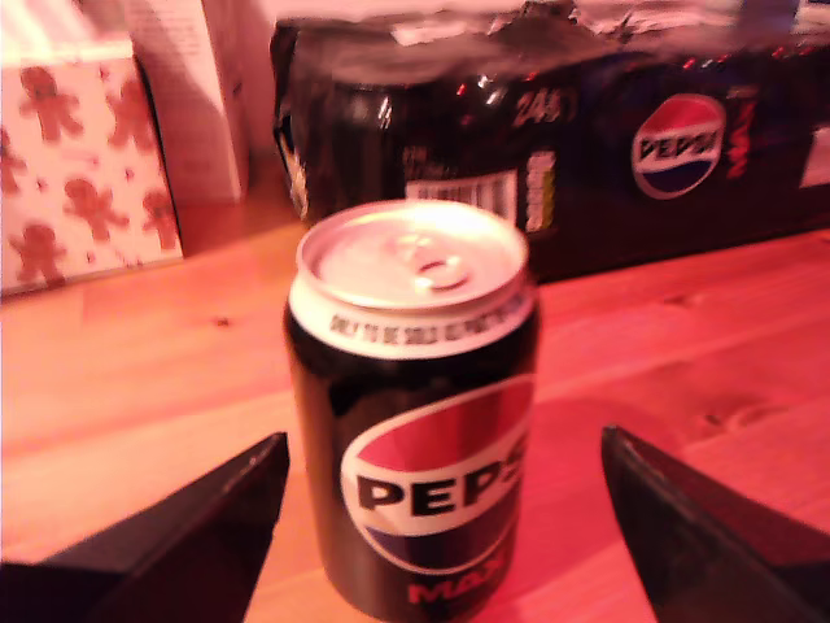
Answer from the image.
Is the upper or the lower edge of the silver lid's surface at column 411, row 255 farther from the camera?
upper
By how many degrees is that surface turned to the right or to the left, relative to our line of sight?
0 degrees
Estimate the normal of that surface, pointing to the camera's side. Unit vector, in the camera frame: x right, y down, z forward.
[0.00, -0.80, -0.59]
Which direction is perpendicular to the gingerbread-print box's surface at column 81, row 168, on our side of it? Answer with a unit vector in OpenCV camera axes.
[0.41, 0.49, -0.76]
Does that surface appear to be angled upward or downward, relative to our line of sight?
down
